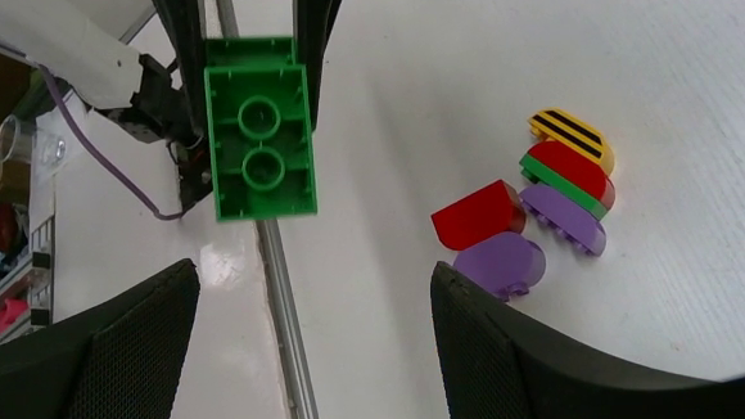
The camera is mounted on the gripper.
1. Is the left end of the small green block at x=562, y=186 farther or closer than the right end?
farther
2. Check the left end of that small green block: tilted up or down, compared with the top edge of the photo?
up
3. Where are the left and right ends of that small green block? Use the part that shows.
x=520, y=161 and x=606, y=212
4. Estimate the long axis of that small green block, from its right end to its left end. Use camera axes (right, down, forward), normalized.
[-0.61, -0.53, 0.59]
